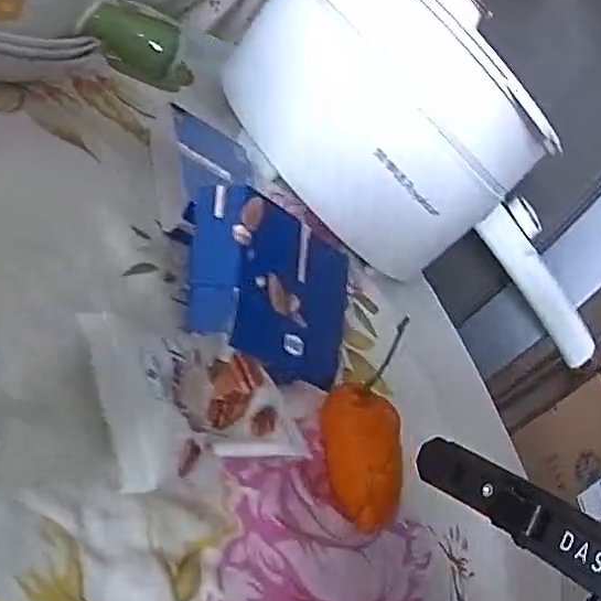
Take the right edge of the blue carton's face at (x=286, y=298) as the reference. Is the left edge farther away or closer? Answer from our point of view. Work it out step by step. Normal (right, down, forward): x=0.83, y=-0.05, z=-0.55
Result: closer
